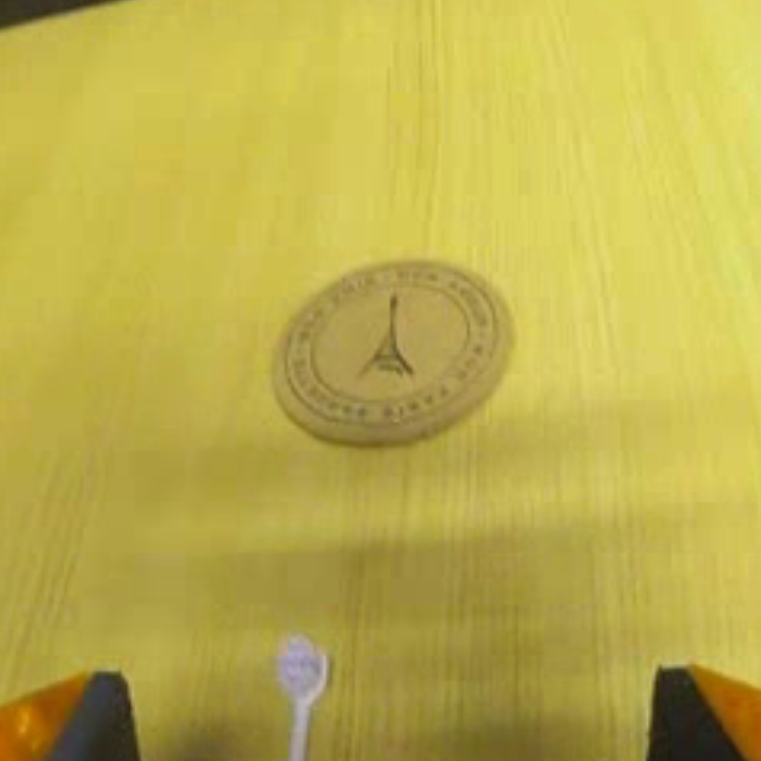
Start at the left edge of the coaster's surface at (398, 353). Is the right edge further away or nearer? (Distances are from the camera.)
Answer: Nearer.
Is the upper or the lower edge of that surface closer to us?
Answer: Lower.
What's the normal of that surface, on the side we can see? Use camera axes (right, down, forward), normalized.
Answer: x=-0.23, y=-0.59, z=-0.77
